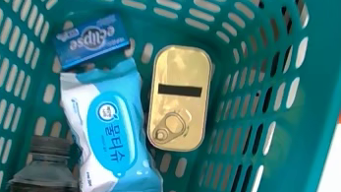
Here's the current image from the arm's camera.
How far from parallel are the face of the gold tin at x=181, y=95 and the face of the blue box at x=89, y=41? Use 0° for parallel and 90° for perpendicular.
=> 4°.
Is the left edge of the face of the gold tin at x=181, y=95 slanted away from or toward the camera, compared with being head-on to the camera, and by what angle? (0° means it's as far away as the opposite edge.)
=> Toward by 8°.
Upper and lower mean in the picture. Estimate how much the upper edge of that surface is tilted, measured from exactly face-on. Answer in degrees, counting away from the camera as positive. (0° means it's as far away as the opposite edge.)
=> 8
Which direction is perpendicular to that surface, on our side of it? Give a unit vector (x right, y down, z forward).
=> x=0.11, y=-0.13, z=-0.99
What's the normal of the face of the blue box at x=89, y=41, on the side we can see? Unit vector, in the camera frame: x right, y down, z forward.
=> x=0.10, y=-0.20, z=-0.97
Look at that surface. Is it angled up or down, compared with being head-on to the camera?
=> Up.
